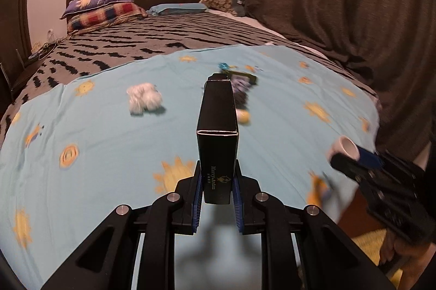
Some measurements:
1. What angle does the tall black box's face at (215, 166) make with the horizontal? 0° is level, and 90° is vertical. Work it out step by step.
Normal (right, down, forward): x=-0.10, y=0.68, z=-0.73
Up: x=0.08, y=-0.63, z=-0.77
Result: 83°
